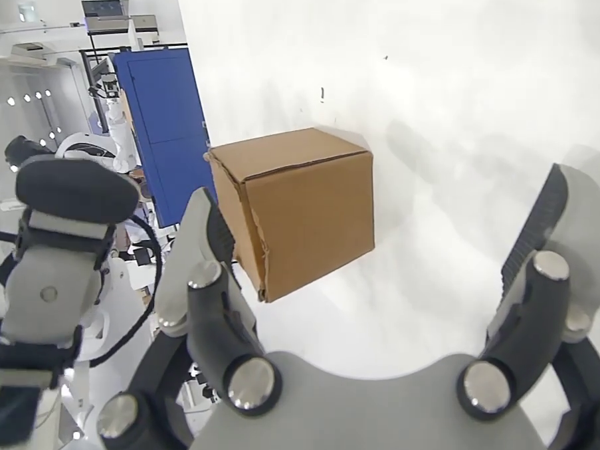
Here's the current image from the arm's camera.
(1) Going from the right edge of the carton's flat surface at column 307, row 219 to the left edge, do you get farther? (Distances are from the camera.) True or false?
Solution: False.
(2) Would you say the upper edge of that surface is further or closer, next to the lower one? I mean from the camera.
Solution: Closer.
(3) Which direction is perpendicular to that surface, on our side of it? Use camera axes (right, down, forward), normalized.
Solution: x=0.43, y=0.39, z=-0.81
